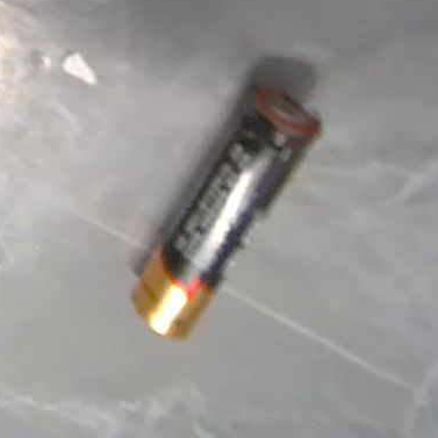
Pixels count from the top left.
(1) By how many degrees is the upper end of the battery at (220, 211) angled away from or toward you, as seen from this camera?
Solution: 26° toward.
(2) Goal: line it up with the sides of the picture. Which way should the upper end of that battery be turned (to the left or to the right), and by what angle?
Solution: Turn it 31° left.
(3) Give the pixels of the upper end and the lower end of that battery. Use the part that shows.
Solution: (290, 96) and (150, 327)
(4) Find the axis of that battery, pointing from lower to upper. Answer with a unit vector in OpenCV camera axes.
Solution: [0.50, -0.75, -0.44]
